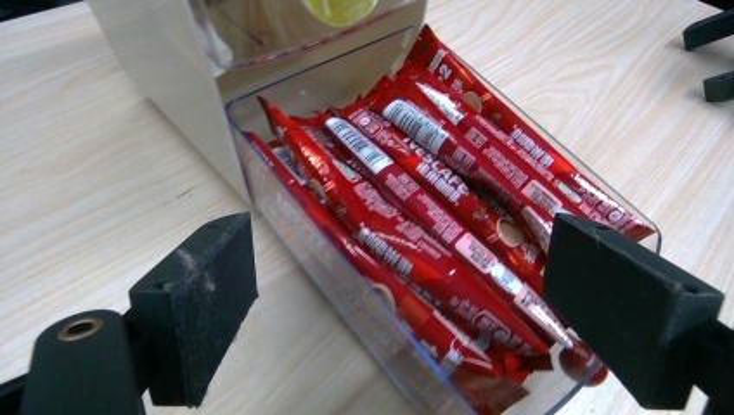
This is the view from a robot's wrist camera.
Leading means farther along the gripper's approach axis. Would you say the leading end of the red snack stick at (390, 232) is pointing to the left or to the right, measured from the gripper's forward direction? To the left
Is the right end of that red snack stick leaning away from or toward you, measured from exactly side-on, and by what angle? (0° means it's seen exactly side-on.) 19° toward me
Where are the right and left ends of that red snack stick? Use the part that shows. (536, 363) and (256, 111)
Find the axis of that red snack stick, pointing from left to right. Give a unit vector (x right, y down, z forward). (0.70, 0.63, -0.35)
